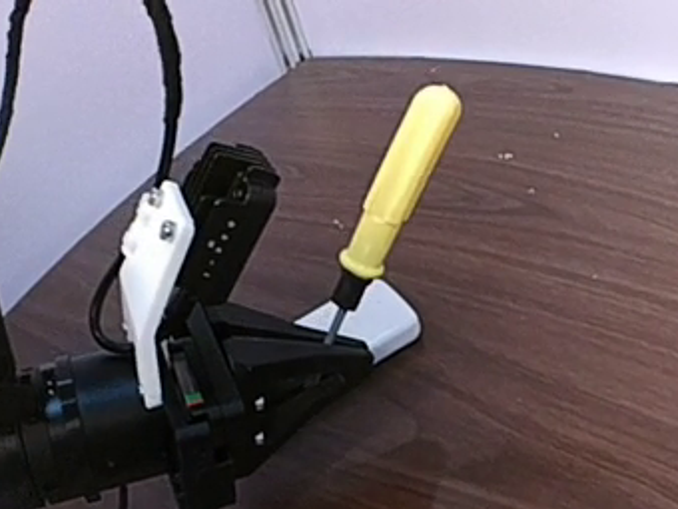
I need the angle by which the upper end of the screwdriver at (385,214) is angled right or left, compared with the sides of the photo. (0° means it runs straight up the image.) 25° right
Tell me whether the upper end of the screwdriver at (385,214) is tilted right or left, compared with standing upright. right
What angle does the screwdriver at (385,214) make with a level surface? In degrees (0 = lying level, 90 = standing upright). 52°
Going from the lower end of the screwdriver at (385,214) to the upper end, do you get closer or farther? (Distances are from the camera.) closer
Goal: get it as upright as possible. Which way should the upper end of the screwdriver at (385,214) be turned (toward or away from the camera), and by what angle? turn it 6° toward the camera
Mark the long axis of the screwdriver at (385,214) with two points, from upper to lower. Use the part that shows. (448,87) and (327,344)
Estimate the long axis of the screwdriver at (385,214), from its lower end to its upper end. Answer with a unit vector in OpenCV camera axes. [0.35, -0.84, -0.42]
